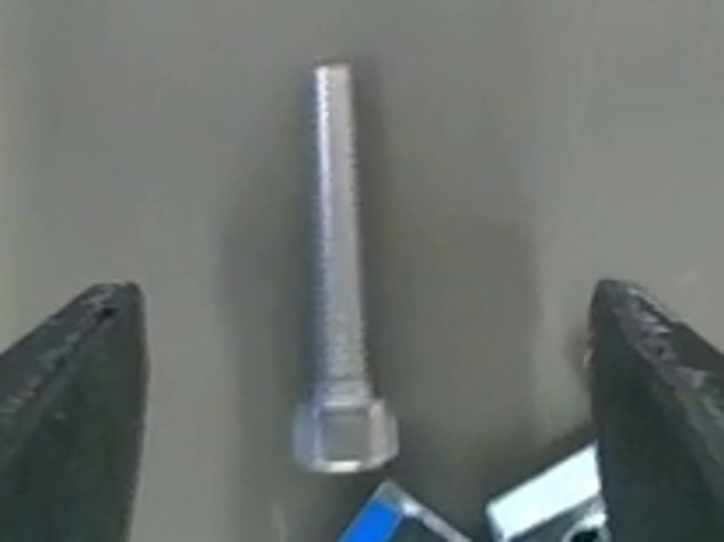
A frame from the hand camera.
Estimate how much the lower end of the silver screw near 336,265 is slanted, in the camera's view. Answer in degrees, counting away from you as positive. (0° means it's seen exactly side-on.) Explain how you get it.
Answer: Ends: lower 338,471; upper 333,64
Axis, upper to lower (right, down, forward): [0.01, 1.00, 0.09]
Result: 5
